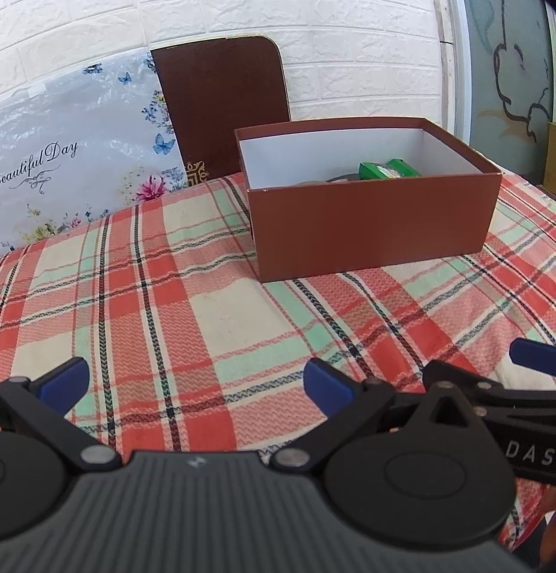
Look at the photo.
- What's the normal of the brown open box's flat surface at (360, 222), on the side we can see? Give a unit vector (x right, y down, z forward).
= [0.13, 0.72, -0.68]
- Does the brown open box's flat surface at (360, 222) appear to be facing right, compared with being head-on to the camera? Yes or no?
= yes
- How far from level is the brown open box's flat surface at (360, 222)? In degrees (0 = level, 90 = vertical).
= 85 deg
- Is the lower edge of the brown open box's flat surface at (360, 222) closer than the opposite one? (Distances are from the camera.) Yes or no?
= no
